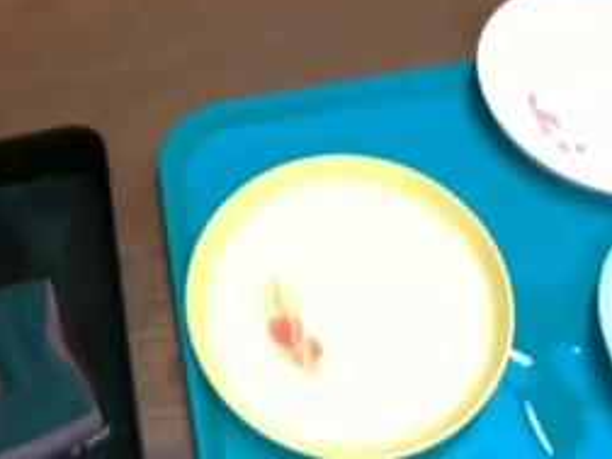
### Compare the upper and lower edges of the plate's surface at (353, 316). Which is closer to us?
Lower.

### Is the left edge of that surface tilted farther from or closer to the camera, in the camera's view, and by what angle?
Closer by 3 deg.

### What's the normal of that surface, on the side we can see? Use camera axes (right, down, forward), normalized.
(0.01, -0.52, -0.85)

